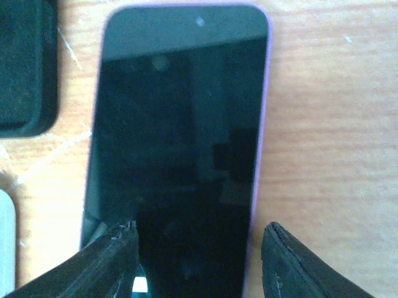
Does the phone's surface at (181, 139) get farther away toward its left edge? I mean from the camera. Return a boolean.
True
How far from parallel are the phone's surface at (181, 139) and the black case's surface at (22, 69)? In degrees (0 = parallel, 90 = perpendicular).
1°
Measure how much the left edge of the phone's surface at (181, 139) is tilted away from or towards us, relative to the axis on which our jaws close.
Away from us by 9°
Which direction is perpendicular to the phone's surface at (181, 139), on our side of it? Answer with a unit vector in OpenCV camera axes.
[-0.18, -0.02, -0.98]
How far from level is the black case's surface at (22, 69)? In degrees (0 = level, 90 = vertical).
2°
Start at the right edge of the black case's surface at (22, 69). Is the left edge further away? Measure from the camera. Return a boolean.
True
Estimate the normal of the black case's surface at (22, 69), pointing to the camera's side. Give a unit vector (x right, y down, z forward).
[-0.19, -0.05, -0.98]
